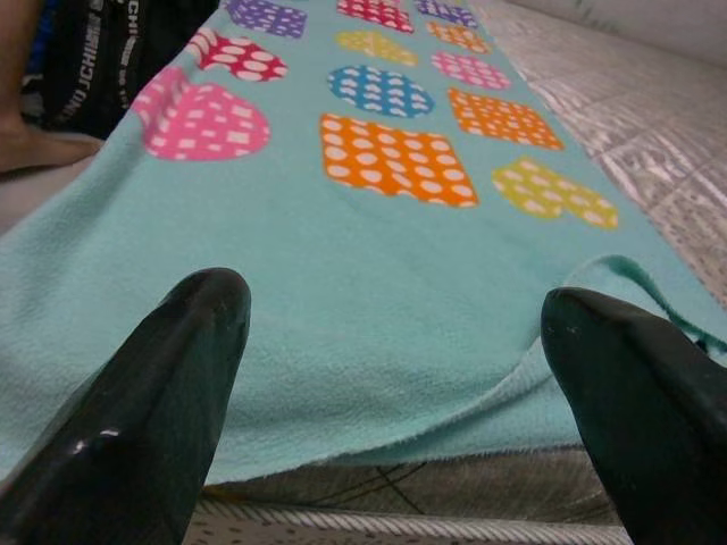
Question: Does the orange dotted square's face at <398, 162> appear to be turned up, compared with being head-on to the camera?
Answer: yep

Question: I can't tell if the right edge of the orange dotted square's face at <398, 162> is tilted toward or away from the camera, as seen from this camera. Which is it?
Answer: away

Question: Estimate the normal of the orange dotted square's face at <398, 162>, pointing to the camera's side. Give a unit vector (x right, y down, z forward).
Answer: (0.24, -0.74, -0.63)

